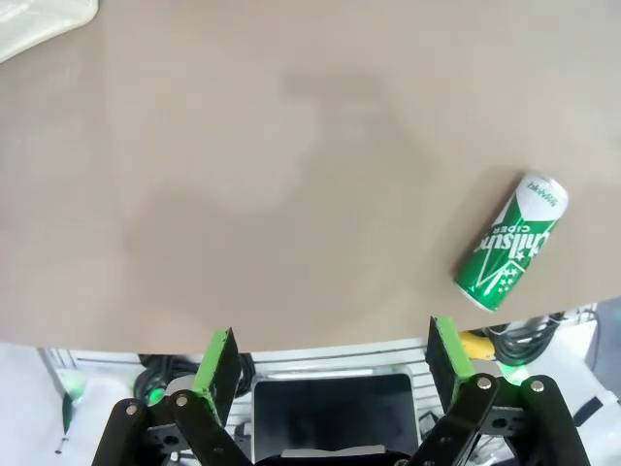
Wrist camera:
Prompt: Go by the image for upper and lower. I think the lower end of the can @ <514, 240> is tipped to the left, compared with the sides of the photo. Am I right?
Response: Yep

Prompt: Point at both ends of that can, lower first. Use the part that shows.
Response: <471, 300> and <552, 178>

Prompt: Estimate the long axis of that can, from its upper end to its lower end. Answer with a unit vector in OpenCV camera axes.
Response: x=-0.51, y=0.82, z=0.26

